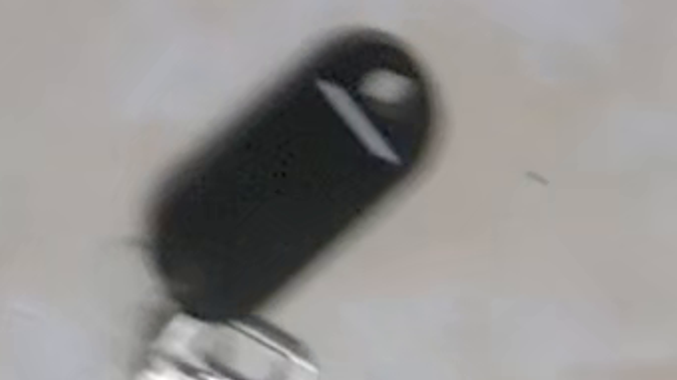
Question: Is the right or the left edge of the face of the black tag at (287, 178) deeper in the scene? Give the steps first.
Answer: Normal (right, down, forward): (0.22, 0.12, -0.97)
Result: Right

